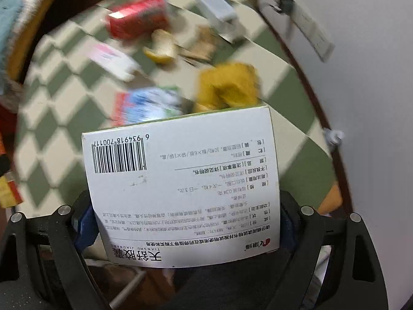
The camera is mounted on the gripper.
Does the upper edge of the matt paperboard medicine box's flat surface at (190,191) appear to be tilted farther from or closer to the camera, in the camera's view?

Closer to the camera.

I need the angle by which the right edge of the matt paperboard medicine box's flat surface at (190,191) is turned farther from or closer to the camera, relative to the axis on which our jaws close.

Closer to the camera by 4 degrees.

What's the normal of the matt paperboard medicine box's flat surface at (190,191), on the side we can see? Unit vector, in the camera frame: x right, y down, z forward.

[0.04, 0.08, -1.00]

